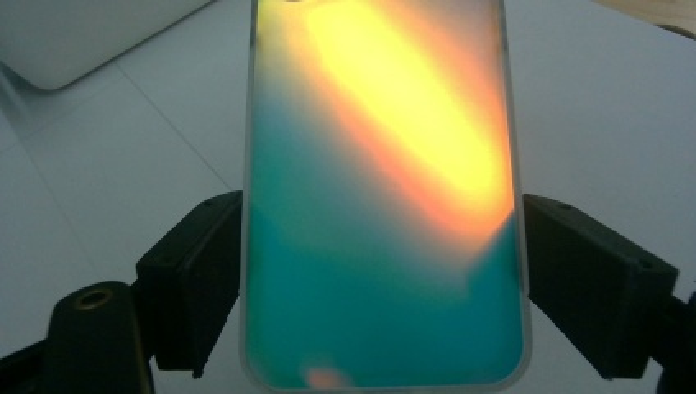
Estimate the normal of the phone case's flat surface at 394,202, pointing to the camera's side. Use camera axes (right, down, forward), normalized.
x=0.00, y=-0.16, z=-0.99
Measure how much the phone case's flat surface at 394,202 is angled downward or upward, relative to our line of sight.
up by 8 degrees
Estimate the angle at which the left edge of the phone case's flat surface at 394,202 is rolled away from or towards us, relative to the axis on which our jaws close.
0 degrees
